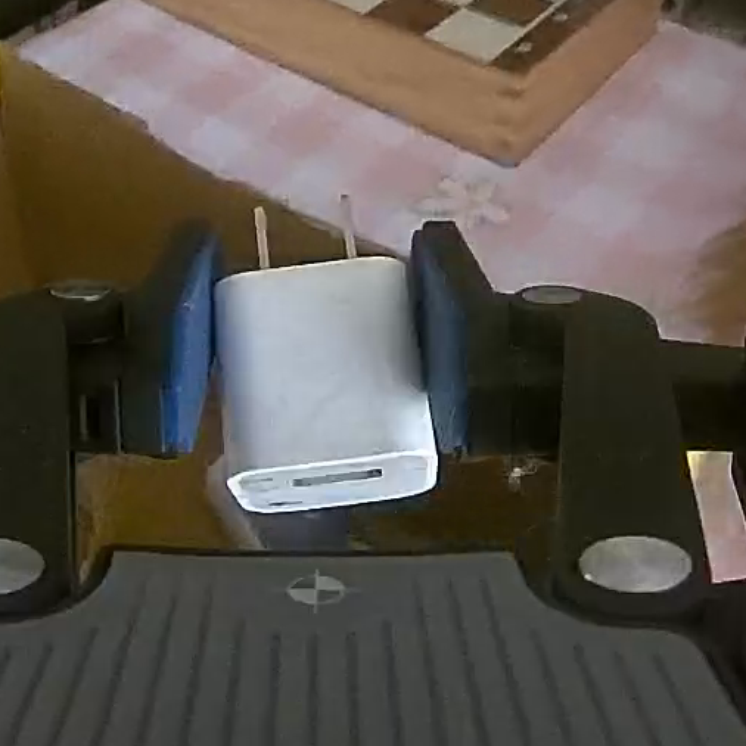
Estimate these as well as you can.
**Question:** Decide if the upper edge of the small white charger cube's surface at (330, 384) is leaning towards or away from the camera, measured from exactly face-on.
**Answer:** away from the camera

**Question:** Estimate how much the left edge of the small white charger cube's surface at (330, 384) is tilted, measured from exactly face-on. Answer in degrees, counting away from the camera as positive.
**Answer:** -2

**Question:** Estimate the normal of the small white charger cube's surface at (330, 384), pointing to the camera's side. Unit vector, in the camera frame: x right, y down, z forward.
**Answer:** (0.06, -0.35, -0.94)

